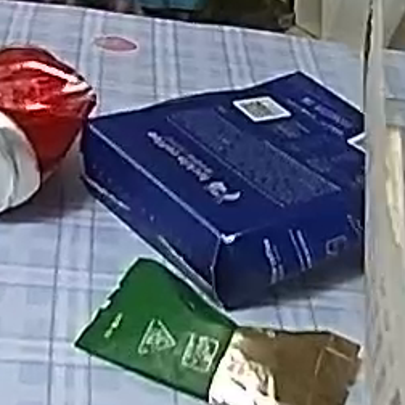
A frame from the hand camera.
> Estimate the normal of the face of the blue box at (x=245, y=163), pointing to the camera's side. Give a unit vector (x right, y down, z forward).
[0.18, -0.85, -0.50]
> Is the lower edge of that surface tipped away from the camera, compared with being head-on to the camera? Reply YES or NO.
NO
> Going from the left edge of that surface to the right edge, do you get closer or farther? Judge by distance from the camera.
farther
